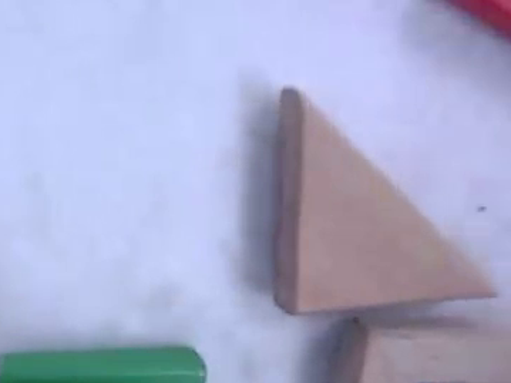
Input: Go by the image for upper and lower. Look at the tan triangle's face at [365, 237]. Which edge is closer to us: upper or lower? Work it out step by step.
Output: Normal (right, down, forward): x=0.34, y=0.11, z=-0.94
Result: upper
